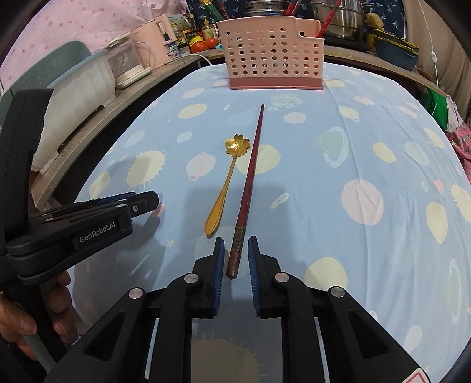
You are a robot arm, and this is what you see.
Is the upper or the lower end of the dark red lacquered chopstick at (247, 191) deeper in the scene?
Upper
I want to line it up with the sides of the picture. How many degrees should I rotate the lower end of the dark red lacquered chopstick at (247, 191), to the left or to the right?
Turn it right by 10 degrees
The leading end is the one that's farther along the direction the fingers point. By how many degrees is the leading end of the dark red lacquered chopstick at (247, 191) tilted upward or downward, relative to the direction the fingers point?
Up by 42 degrees
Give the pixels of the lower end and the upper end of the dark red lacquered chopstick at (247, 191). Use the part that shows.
(230, 278) and (262, 104)
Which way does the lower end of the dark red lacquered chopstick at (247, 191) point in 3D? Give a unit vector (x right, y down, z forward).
(-0.18, 0.80, -0.57)
